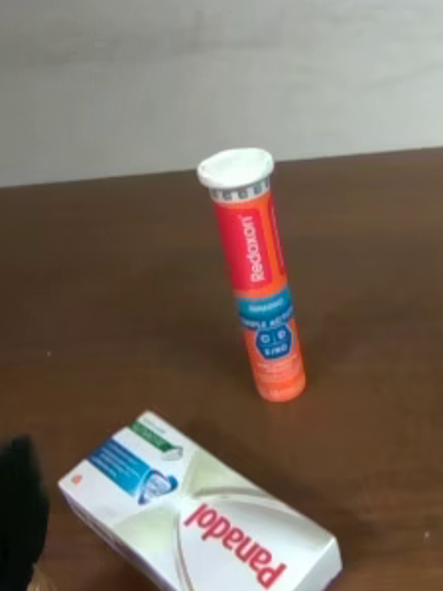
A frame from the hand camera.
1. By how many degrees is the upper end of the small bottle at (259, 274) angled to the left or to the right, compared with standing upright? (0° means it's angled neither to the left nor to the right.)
1 deg to the right
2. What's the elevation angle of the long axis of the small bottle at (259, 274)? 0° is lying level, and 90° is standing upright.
86 deg
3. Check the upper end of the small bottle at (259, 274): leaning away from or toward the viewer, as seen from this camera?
toward the viewer
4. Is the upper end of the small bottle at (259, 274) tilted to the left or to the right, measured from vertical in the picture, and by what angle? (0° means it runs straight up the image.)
11 deg to the left
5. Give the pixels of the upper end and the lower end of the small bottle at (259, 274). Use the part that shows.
(235, 149) and (283, 401)
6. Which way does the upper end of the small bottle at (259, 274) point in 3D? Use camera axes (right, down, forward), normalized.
(-0.19, -0.78, -0.60)
